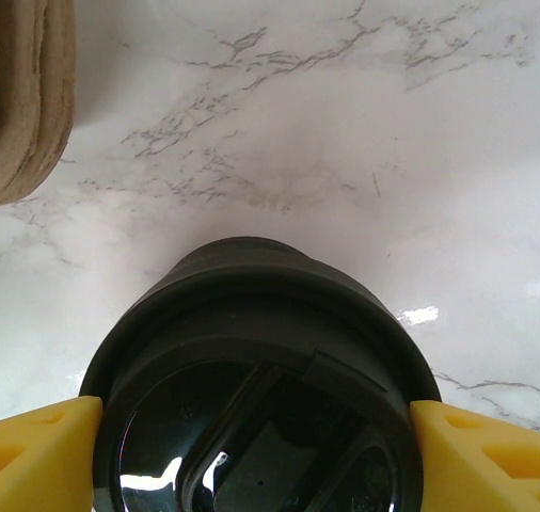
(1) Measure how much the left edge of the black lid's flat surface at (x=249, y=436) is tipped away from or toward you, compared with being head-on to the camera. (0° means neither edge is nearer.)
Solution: Away by 5°
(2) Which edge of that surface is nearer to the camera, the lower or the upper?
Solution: Upper
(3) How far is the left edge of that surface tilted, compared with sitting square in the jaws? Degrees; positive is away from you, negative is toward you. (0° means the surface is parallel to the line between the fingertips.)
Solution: 3
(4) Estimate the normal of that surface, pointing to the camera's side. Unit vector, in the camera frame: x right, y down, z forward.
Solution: x=-0.02, y=0.21, z=-0.98
